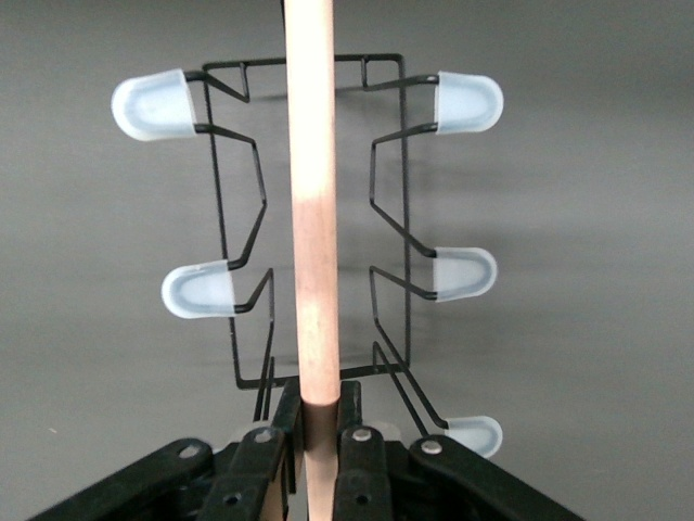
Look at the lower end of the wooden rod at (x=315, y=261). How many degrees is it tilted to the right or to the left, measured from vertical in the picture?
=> Right by 2 deg
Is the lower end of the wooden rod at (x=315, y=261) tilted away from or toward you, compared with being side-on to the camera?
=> Away
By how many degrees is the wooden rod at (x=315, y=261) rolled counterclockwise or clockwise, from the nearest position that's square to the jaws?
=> 0 deg
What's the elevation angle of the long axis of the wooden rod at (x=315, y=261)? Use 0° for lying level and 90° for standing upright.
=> 1 deg
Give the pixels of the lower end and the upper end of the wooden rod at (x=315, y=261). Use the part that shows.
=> (x=324, y=520) and (x=308, y=0)
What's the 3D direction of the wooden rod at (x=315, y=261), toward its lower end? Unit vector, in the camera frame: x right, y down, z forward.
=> (0.01, 0.98, 0.21)
